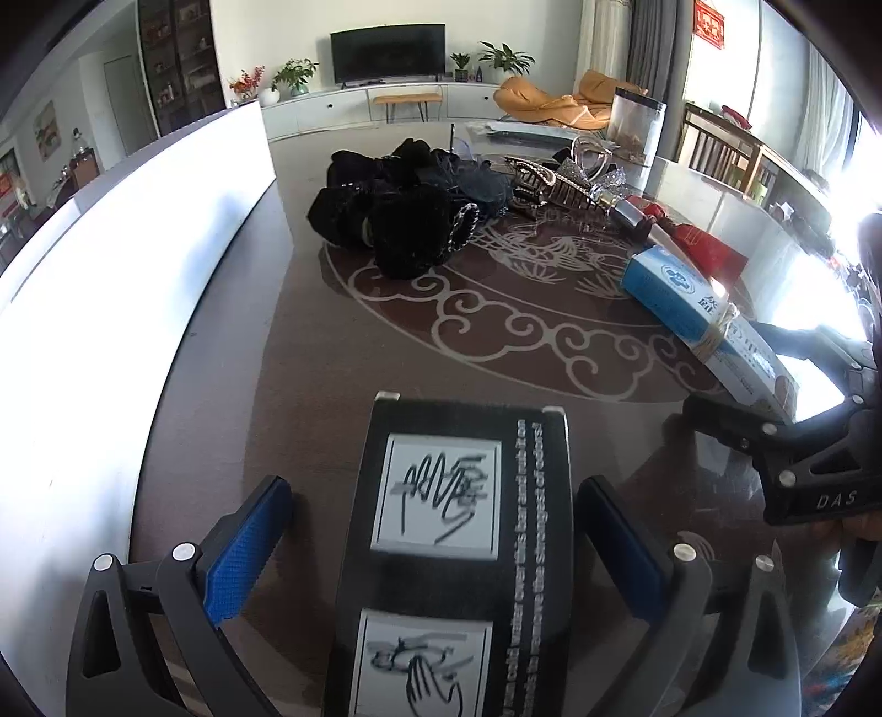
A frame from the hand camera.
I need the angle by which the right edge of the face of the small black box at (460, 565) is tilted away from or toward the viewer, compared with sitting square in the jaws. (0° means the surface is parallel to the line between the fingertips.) Toward the viewer by 2°.
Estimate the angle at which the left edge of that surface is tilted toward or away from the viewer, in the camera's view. Toward the viewer by 4°.
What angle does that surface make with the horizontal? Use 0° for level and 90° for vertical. 0°.
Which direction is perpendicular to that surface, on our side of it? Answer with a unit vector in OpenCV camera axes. (0.01, -0.63, -0.78)
